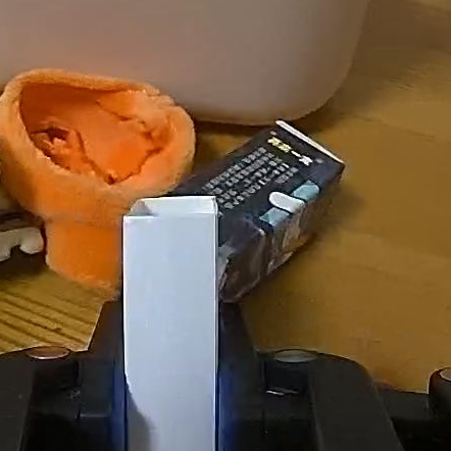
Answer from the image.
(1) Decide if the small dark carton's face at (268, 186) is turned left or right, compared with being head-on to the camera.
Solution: Right.
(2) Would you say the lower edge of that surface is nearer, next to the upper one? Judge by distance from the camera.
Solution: Yep.
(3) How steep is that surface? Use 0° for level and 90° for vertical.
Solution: 4 degrees.
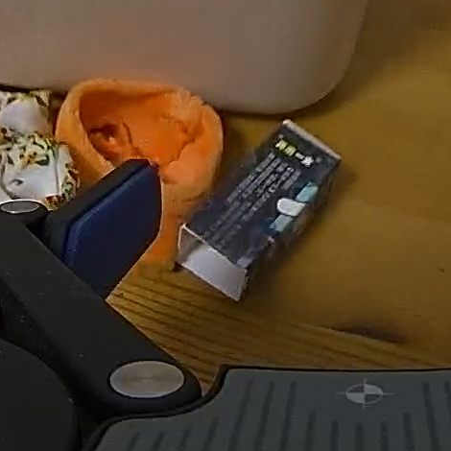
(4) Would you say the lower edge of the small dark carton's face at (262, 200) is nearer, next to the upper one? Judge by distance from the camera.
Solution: Yep.
